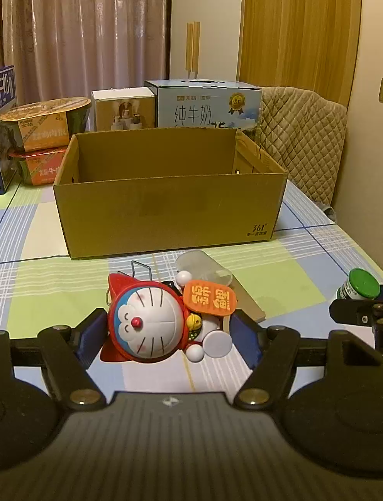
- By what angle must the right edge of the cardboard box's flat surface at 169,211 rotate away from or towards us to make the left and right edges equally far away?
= turn it 12 degrees towards us
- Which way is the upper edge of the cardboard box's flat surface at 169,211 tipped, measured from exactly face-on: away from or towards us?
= towards
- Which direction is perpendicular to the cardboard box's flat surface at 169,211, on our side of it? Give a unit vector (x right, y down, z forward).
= [0.23, 0.67, -0.71]
